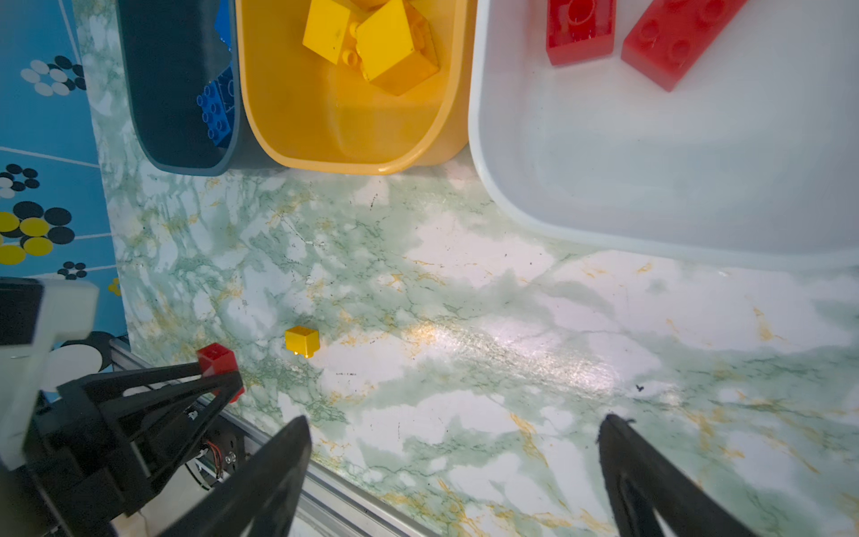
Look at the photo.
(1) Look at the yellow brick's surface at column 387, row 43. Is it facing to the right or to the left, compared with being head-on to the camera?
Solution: Left
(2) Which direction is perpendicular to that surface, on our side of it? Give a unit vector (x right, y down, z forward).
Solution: x=-0.49, y=0.20, z=-0.85
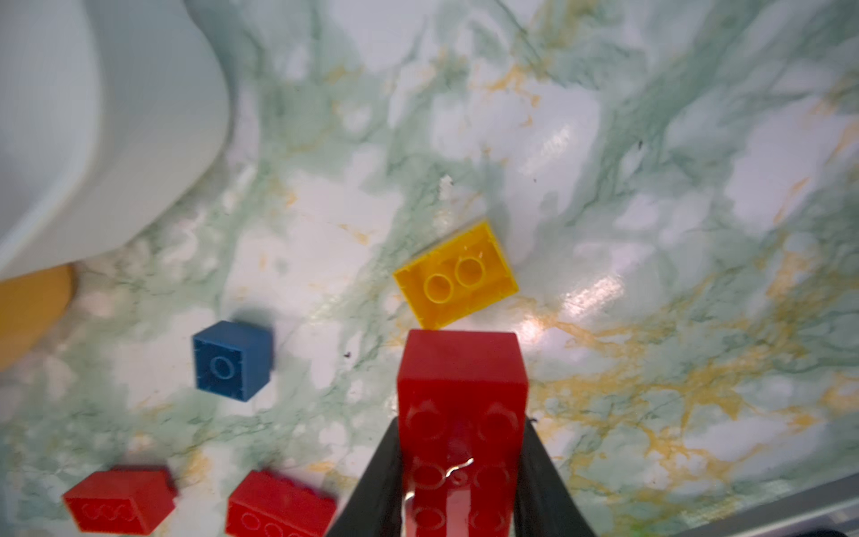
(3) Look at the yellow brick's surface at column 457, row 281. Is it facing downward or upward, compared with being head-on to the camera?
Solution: Down
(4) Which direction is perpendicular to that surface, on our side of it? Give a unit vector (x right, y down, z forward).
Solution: x=-0.23, y=0.26, z=-0.94
